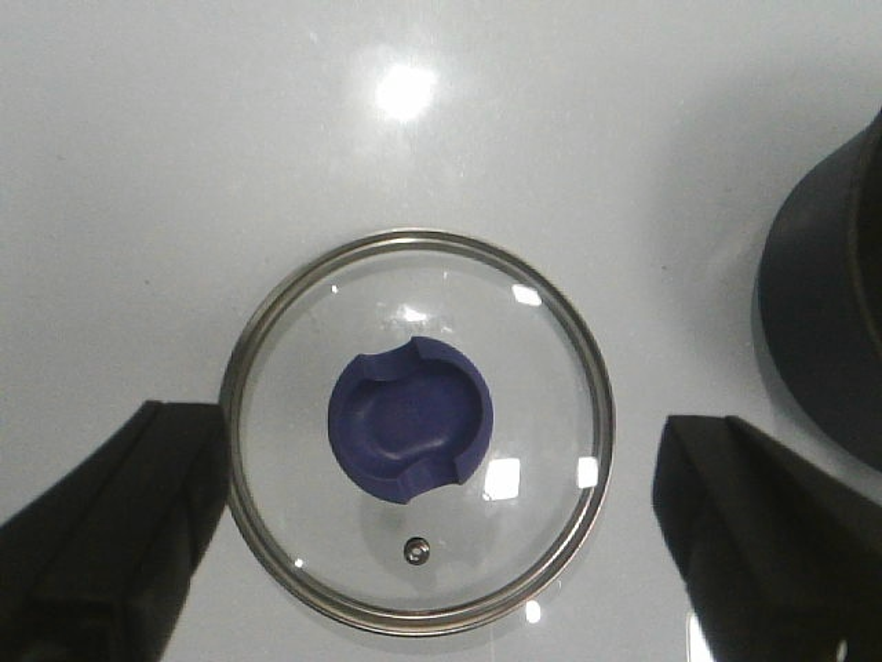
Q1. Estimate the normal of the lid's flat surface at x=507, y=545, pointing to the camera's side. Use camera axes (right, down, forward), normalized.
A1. [-0.03, -0.15, -0.99]

